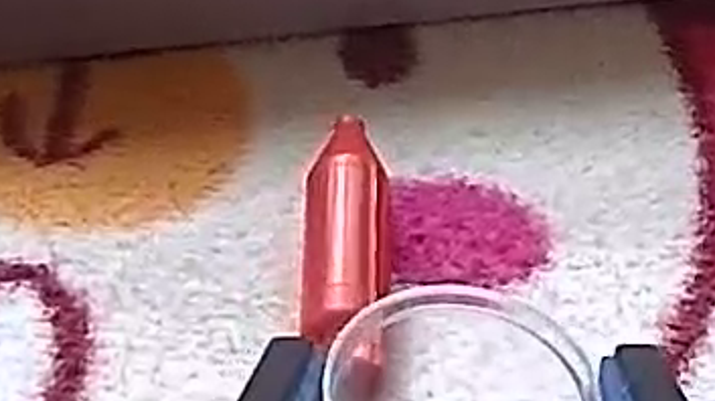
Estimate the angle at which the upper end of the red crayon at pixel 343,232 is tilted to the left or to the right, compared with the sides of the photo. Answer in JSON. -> {"direction": "right", "degrees": 5}
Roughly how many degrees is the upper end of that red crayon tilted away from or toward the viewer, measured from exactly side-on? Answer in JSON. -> {"direction": "away", "degrees": 44}
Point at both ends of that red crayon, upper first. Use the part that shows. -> 353,116 and 333,348
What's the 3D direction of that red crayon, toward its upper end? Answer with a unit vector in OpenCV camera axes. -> (0.06, -0.70, 0.71)
